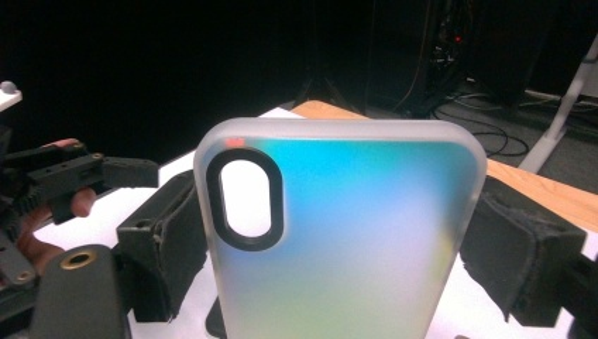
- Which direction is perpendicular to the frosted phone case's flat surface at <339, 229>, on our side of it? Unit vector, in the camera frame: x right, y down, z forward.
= [0.00, 0.45, -0.89]
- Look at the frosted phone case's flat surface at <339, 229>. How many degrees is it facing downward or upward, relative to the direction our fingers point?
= 9° downward
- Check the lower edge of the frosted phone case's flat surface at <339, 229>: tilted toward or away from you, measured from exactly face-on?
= away from me
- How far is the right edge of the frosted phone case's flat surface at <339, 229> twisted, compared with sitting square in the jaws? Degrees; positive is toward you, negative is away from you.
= 0
